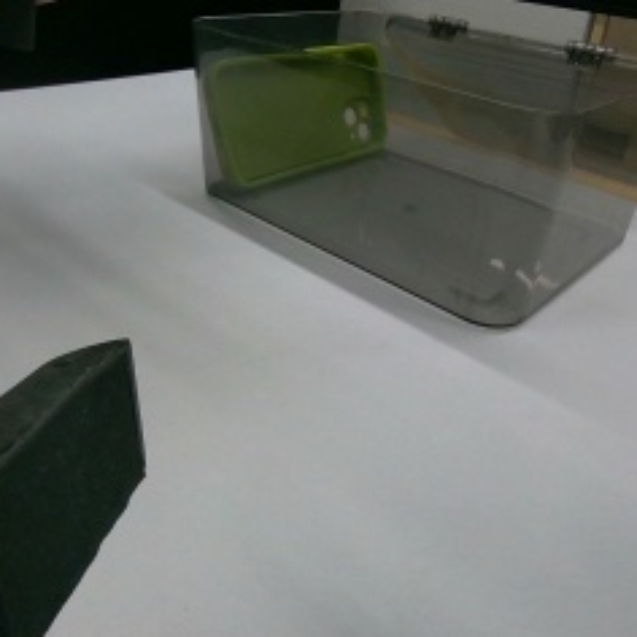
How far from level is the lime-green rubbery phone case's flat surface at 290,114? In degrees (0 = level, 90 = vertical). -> 90 deg.
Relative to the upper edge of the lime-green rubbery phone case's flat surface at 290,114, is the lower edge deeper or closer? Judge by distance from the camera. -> Deeper.
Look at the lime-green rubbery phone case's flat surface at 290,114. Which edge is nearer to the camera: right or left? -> Right.
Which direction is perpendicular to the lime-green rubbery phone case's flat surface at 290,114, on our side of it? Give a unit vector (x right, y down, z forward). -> x=-0.72, y=0.38, z=-0.59
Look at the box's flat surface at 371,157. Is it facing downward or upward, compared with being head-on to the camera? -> Down.
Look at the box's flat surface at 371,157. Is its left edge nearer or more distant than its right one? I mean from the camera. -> More distant.
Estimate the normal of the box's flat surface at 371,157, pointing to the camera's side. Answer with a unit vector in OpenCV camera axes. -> x=-0.70, y=0.38, z=-0.60
